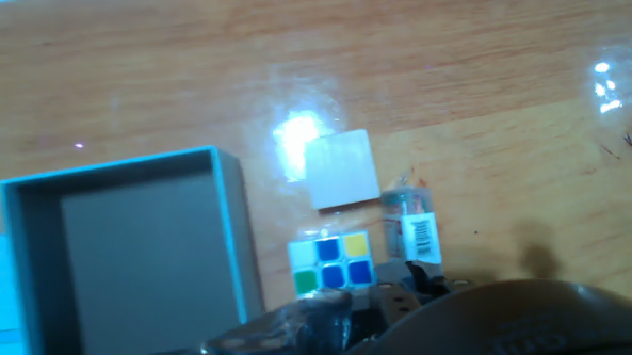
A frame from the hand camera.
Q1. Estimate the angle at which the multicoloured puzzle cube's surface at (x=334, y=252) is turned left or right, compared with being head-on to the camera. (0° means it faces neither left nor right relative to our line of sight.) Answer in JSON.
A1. {"direction": "none", "degrees": 0}

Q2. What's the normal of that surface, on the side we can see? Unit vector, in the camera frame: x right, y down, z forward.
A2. [-0.04, -0.04, -1.00]

